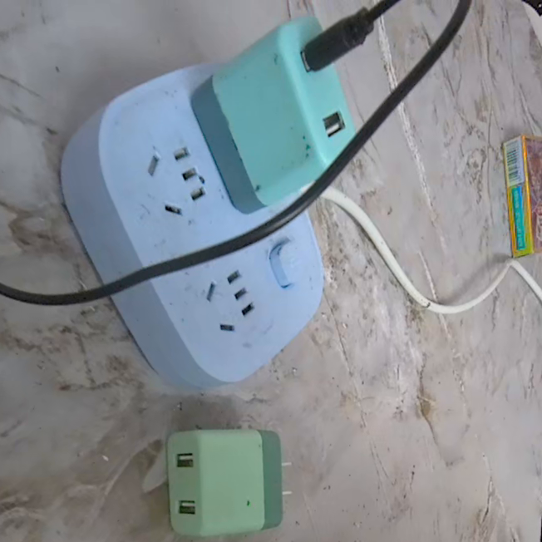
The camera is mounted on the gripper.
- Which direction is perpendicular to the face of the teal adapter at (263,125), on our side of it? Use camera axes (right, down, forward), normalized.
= (-0.55, 0.35, -0.76)
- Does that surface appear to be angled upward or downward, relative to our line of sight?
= down
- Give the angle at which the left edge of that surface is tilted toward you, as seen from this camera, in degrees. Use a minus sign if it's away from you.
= -35
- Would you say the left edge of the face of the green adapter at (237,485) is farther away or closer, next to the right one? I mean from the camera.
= closer
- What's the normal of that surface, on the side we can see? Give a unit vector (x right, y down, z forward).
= (0.65, -0.23, -0.73)
